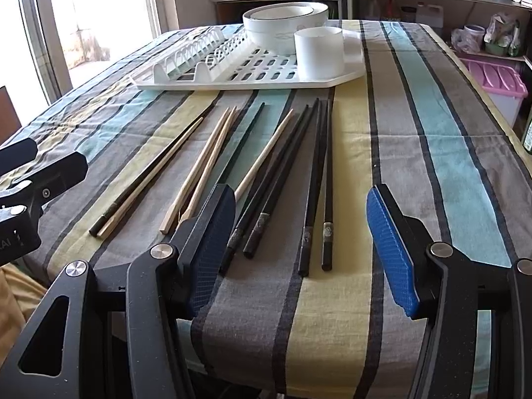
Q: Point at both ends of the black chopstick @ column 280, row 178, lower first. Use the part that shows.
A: column 246, row 257 and column 314, row 98
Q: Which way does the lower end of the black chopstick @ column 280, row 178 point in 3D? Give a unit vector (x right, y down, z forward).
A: [-0.31, 0.69, -0.65]
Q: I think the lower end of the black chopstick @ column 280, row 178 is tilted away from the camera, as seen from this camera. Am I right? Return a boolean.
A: False
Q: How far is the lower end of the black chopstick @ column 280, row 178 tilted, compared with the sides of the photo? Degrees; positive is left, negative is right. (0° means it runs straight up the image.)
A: 23
